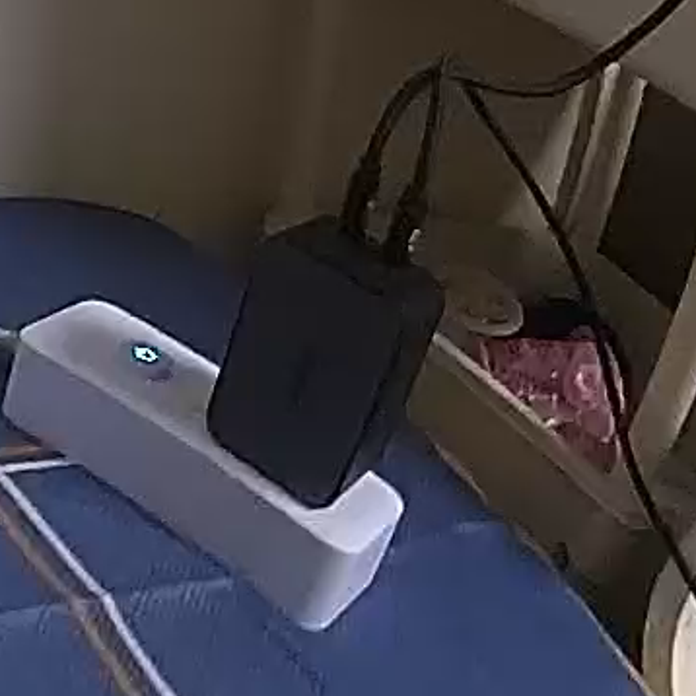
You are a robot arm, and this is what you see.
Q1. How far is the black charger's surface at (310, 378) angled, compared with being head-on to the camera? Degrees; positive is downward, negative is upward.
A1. 17

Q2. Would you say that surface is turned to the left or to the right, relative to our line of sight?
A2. Left.

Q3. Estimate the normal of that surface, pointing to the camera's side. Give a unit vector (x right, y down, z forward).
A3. [-0.30, 0.25, -0.92]

